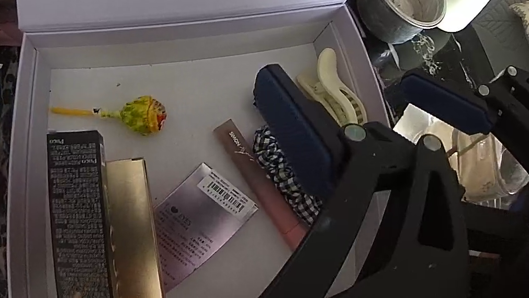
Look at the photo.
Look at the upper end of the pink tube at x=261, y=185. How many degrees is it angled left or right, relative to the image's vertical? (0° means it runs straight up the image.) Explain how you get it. Ends: upper x=220, y=124; lower x=301, y=245
Result: 34° left
